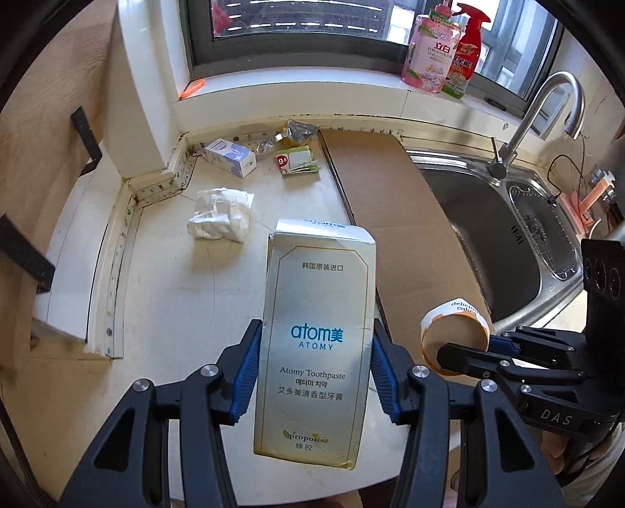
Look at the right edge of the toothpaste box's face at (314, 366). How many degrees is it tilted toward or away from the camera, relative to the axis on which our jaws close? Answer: 3 degrees toward.
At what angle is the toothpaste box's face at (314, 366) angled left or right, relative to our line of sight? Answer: 2 degrees left.
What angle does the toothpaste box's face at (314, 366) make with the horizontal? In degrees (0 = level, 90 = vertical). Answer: 12 degrees.
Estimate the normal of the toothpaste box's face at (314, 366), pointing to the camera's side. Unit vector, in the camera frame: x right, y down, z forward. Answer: [-0.03, -0.32, -0.95]
